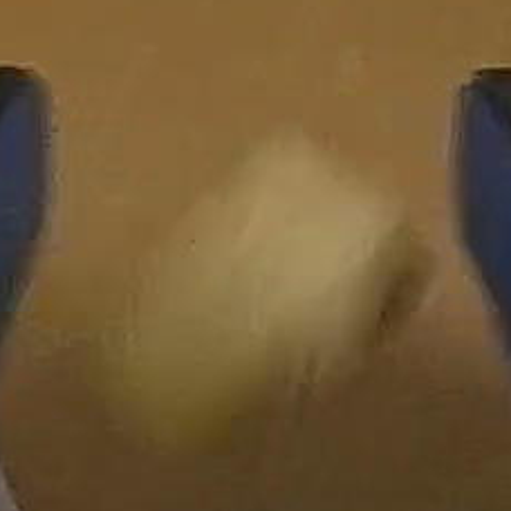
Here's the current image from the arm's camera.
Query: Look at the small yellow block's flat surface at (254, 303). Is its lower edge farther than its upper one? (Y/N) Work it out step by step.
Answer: Normal (right, down, forward): (0.03, -0.60, -0.80)
Result: N
